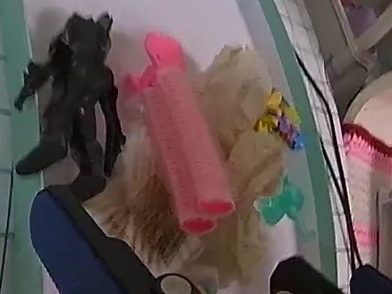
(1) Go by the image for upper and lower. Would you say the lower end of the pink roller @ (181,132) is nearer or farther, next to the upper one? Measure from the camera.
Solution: nearer
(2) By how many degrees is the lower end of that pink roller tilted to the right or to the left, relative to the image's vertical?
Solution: right by 20 degrees
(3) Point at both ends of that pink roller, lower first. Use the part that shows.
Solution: (211,230) and (142,37)
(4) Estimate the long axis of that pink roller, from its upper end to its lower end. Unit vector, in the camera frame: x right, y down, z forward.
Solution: x=0.31, y=0.72, z=-0.62
